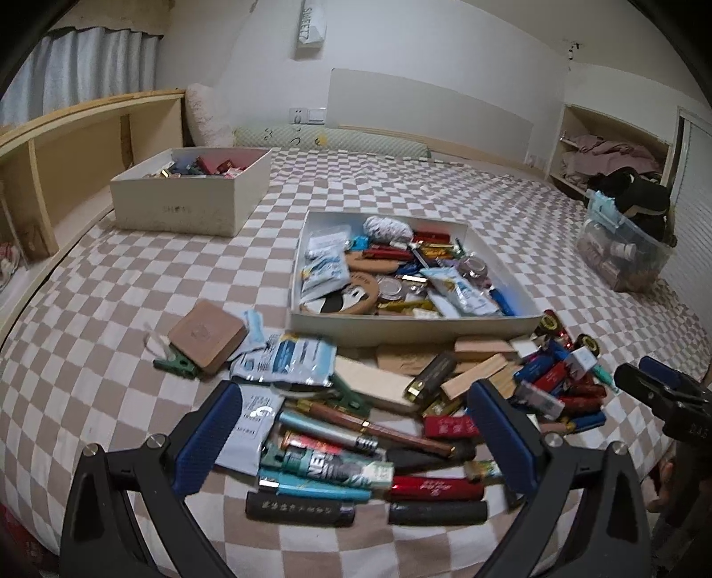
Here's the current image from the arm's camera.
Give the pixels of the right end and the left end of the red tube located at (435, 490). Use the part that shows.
(485, 489) and (386, 486)

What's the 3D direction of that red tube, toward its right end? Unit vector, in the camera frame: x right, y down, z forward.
[0.98, 0.16, -0.07]

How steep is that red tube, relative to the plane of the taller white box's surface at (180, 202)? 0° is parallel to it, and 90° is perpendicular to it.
11 degrees

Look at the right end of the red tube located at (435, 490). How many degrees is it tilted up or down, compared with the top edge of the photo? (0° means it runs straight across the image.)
2 degrees down

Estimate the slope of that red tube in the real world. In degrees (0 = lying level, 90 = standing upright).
2 degrees

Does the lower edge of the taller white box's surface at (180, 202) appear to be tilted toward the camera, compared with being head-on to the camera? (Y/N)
N

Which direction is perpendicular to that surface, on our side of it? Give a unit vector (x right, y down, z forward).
[0.03, 0.62, -0.79]

